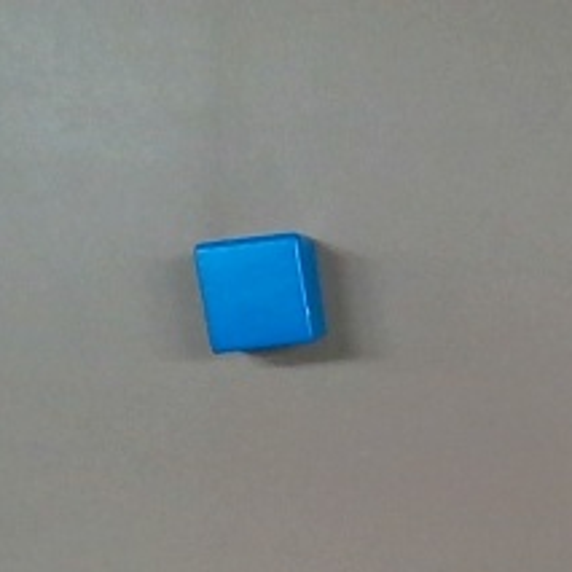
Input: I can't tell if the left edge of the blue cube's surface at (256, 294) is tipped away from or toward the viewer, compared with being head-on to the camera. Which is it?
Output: away
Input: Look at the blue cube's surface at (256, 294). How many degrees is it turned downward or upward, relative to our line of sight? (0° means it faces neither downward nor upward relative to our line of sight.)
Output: 7 degrees down
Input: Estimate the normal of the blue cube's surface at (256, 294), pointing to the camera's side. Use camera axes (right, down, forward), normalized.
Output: x=-0.16, y=0.12, z=-0.98
